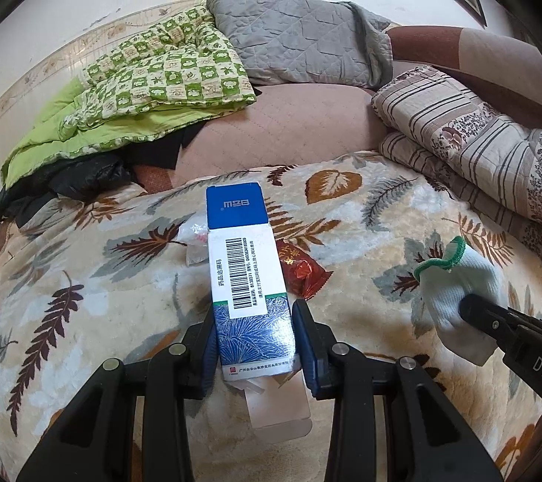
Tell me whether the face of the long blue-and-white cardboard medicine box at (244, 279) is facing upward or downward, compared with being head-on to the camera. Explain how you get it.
Normal (right, down, forward): [0.07, -0.50, -0.86]
Result: up
